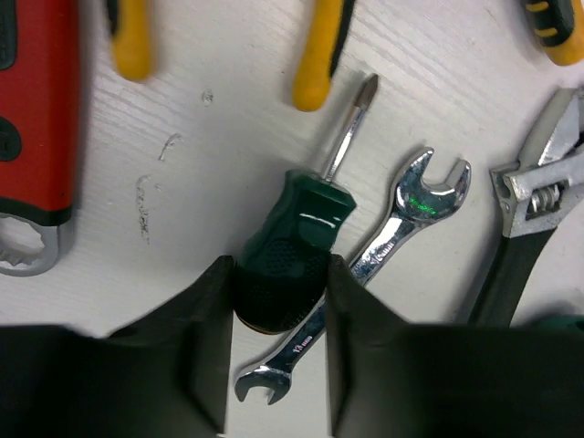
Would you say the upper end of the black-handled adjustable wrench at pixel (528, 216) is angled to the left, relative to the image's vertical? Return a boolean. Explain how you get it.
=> Ends: upper (567, 87); lower (493, 332)
Result: False
